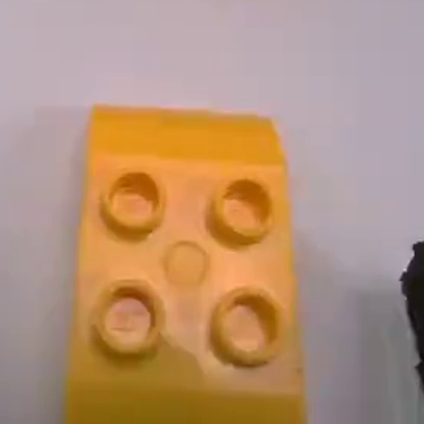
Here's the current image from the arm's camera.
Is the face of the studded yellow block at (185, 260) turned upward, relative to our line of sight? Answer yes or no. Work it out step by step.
Normal (right, down, forward): (0.15, -0.26, -0.95)
Result: Yes
